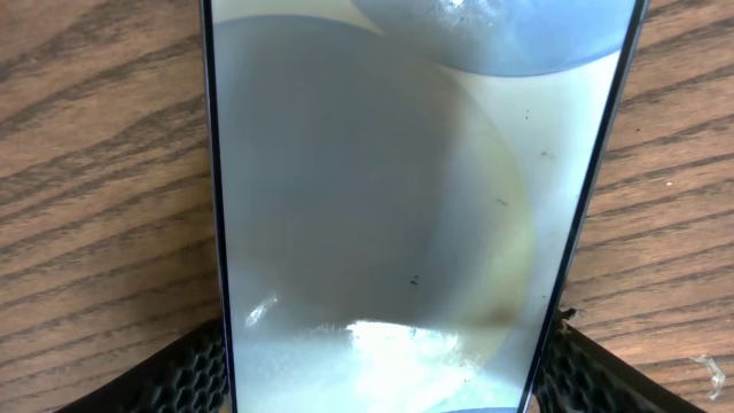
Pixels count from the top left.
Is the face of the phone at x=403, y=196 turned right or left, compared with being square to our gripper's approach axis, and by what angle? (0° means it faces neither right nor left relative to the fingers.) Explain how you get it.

Normal (right, down, forward): (-0.02, 0.33, -0.94)
Fingers: (0.01, -0.44, 0.90)
Result: left by 1 degree

